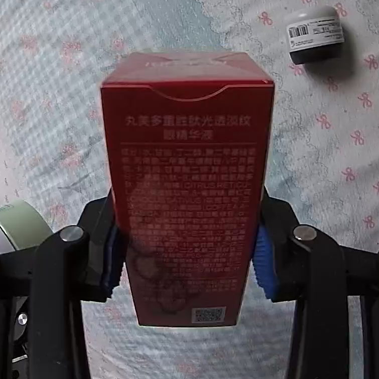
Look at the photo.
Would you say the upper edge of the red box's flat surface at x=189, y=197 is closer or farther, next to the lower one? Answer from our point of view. Closer.
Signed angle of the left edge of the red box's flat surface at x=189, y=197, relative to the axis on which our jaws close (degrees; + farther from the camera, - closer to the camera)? 1
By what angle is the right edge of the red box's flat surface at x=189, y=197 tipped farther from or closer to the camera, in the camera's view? 0 degrees.
